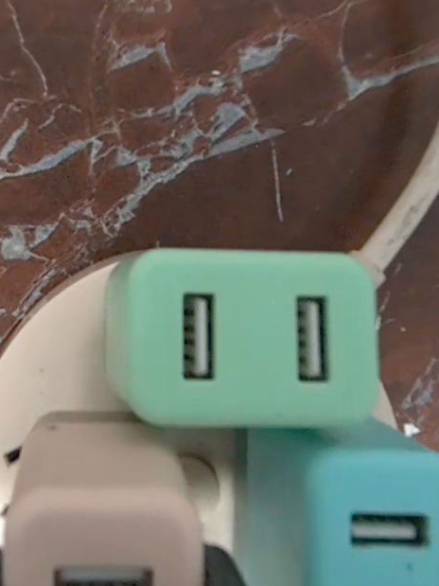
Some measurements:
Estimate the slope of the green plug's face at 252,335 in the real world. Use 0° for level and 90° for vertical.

1 degree

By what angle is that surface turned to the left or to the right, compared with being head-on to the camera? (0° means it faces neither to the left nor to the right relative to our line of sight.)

to the right by 16 degrees

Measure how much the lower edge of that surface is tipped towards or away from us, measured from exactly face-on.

away from us by 7 degrees

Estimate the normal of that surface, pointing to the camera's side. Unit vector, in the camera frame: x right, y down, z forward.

x=0.23, y=0.06, z=-0.97

